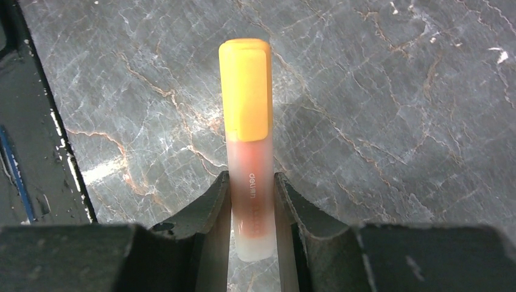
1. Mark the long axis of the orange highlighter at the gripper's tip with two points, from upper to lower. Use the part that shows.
column 242, row 38 and column 255, row 261
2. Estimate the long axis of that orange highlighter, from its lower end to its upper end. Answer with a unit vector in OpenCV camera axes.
[-0.04, -0.94, -0.33]
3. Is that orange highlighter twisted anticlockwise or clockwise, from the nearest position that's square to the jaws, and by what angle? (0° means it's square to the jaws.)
Anticlockwise by 3 deg.
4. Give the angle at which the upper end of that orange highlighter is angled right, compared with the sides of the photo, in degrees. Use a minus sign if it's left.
-3
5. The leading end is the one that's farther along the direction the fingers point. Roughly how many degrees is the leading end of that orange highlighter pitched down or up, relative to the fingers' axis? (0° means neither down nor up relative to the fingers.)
Up by 59 deg.
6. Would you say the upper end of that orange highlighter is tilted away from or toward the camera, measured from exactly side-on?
Toward.
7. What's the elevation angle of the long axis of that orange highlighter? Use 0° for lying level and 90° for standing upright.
19 deg.
